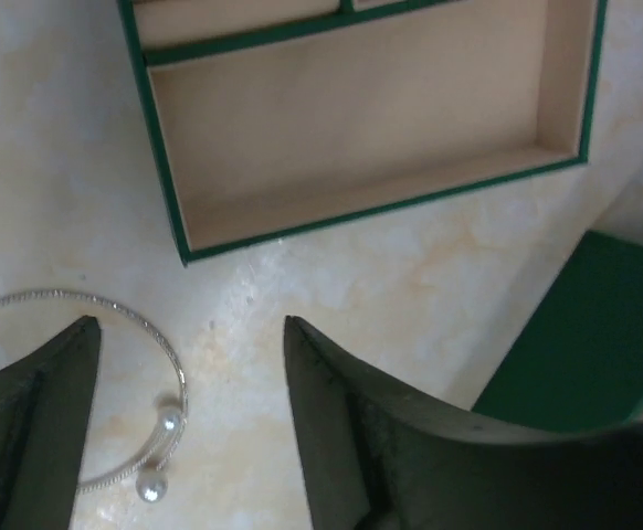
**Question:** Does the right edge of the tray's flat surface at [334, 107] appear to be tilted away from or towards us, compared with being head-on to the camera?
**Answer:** Away.

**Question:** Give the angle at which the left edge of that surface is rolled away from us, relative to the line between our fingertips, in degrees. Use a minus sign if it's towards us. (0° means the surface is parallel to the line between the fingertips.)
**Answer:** -7

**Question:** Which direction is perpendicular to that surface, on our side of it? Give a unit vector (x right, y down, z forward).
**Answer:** [0.37, 0.36, -0.86]

